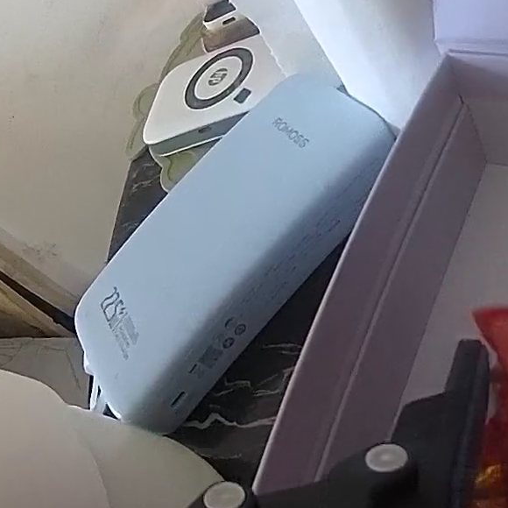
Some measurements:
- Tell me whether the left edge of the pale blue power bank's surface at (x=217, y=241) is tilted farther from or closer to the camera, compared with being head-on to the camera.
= Farther.
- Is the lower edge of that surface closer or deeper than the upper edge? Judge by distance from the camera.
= Closer.
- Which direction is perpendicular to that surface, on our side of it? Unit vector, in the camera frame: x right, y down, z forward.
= x=-0.52, y=-0.45, z=-0.73
